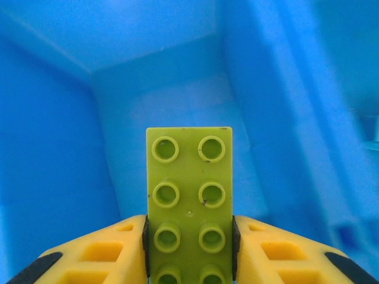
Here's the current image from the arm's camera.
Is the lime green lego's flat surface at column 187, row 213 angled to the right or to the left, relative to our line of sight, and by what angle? 3° left
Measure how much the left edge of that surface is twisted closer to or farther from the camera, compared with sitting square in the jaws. 2° farther
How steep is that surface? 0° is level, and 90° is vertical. 7°
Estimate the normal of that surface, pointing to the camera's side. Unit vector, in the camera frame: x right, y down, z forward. x=-0.04, y=0.00, z=-1.00
